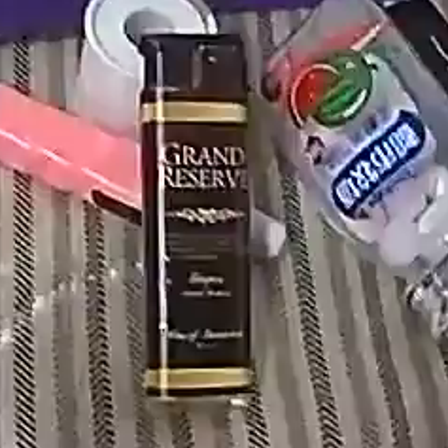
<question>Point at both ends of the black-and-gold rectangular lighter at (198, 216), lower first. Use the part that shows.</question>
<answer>(194, 399) and (198, 33)</answer>
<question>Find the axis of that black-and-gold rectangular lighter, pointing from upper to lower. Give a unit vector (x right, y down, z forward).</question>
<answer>(0.00, 1.00, -0.09)</answer>
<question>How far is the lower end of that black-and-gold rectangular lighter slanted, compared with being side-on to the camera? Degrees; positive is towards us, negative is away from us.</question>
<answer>5</answer>
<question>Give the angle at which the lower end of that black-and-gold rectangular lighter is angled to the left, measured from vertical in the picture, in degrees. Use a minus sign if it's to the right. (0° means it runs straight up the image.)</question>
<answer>1</answer>
